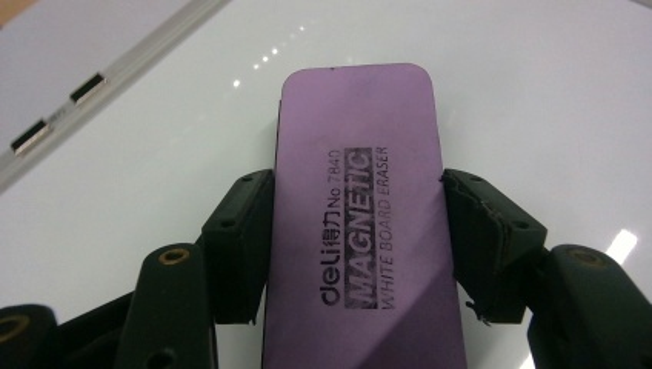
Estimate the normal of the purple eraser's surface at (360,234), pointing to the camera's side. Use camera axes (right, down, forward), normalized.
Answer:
(-0.07, -0.36, -0.93)
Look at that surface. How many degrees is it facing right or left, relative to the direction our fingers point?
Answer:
Left by 5 deg.
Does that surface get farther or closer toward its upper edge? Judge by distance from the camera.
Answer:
Farther.
